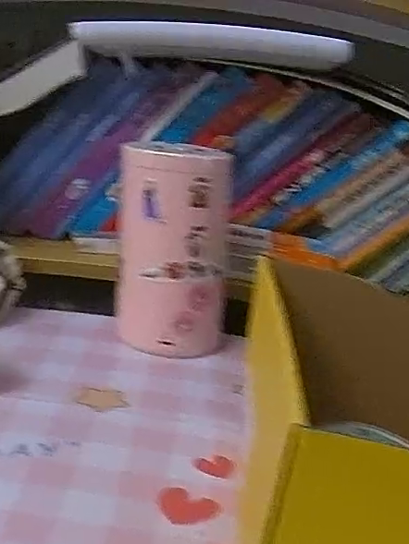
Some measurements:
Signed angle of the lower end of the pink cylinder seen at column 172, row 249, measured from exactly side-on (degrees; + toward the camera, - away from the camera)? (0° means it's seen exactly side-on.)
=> -15
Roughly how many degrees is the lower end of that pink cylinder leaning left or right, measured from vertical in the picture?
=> Left by 2°.
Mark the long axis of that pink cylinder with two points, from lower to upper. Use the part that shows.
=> column 167, row 356 and column 173, row 143
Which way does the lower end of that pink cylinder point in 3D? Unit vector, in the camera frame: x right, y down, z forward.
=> (-0.09, 0.96, 0.28)
